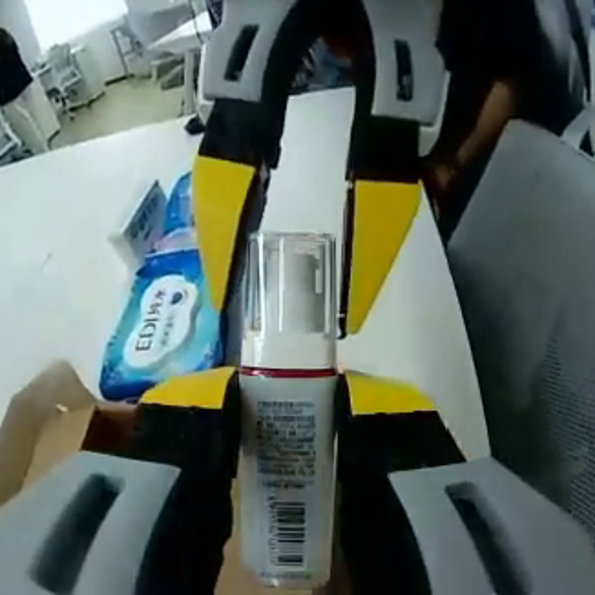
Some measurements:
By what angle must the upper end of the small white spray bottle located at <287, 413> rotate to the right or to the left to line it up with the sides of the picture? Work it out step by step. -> Ends: upper <297, 233>; lower <275, 586>
Result: Turn it to the left by 4°
